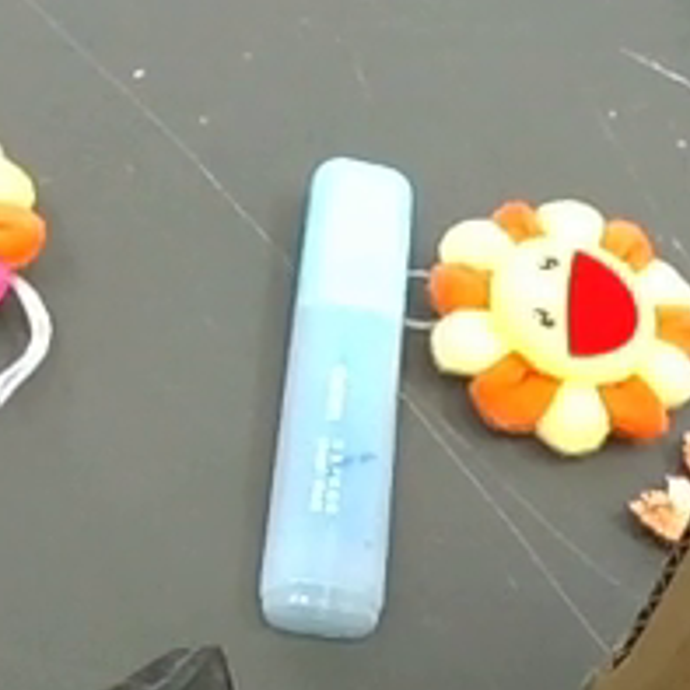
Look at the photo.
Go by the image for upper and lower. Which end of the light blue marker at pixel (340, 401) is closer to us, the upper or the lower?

the lower end

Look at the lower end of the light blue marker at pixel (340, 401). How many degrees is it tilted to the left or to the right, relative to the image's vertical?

5 degrees to the left

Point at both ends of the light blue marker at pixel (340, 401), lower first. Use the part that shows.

(319, 636) and (362, 162)

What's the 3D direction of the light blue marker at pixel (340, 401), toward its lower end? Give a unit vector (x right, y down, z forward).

x=-0.07, y=0.78, z=-0.62

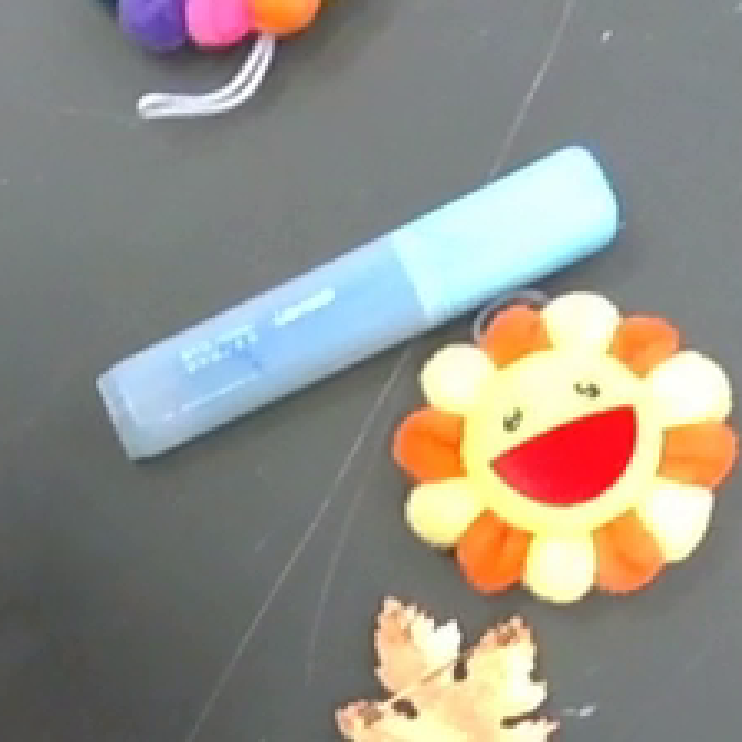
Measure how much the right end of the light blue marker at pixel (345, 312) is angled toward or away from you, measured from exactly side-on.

12 degrees away from me

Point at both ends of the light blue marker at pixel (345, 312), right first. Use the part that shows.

(611, 183) and (114, 425)

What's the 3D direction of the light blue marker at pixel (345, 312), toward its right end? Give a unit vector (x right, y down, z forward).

x=0.90, y=-0.40, z=0.20

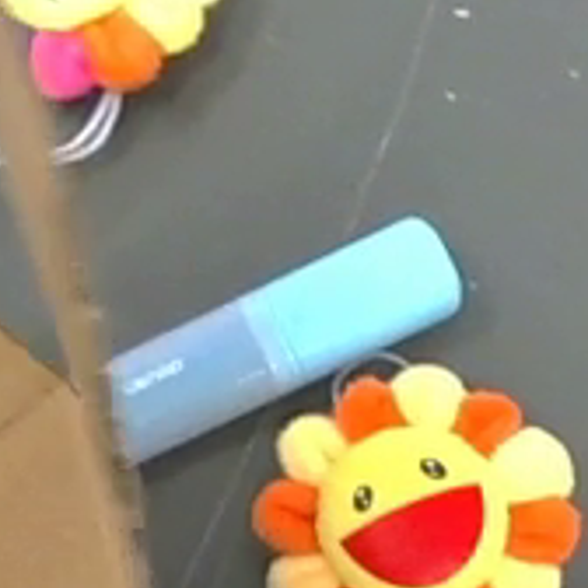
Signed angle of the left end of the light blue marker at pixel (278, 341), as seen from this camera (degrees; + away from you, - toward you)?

-5

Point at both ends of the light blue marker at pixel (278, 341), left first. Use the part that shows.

(112, 426) and (449, 254)

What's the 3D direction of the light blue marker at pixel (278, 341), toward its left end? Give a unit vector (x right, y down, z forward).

x=-0.89, y=0.44, z=-0.12

